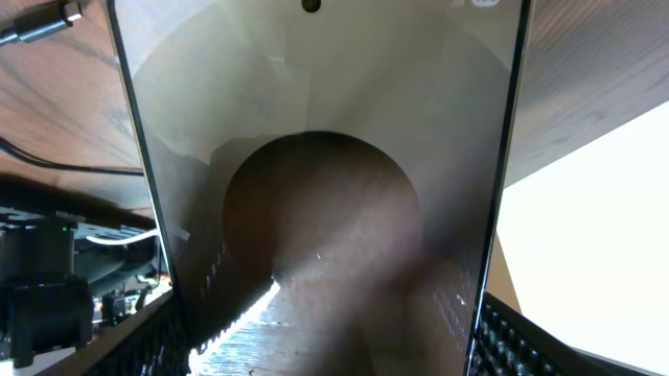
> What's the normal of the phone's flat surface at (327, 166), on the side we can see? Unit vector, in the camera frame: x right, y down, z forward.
(-0.03, 0.29, -0.96)
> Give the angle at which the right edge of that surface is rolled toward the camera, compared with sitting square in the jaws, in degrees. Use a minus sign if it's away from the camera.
1
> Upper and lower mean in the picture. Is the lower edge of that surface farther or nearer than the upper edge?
farther
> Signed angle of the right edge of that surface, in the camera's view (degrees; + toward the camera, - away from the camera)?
3
